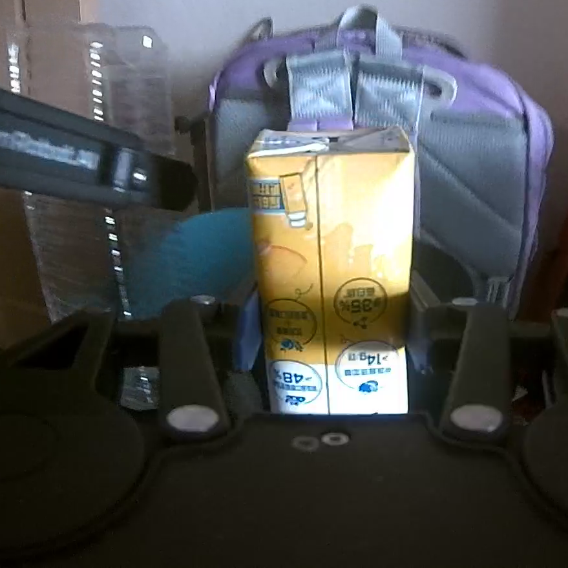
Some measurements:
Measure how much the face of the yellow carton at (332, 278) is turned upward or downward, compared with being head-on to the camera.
down by 26 degrees
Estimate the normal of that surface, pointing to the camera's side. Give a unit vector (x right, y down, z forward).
(-0.13, 0.44, -0.89)
